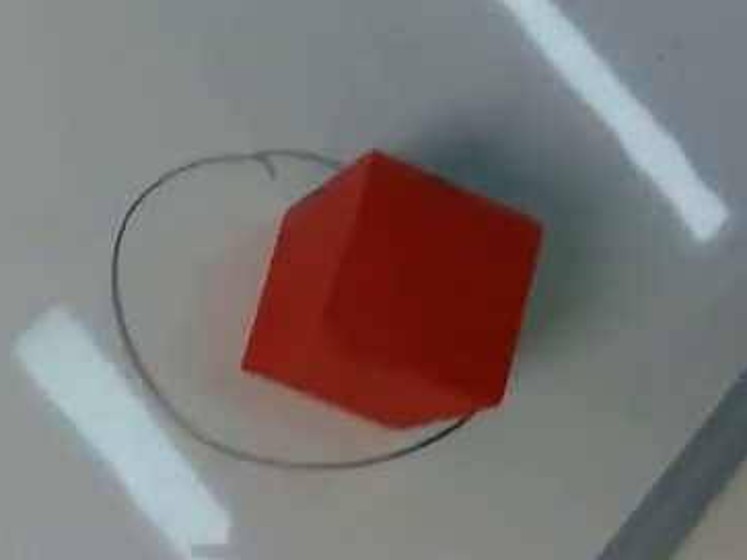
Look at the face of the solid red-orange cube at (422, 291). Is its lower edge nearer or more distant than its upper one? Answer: Nearer
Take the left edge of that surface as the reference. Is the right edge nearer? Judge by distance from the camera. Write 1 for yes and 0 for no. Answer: 0
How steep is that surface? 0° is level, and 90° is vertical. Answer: 4 deg
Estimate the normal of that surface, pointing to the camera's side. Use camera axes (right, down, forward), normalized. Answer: [0.39, -0.23, -0.89]
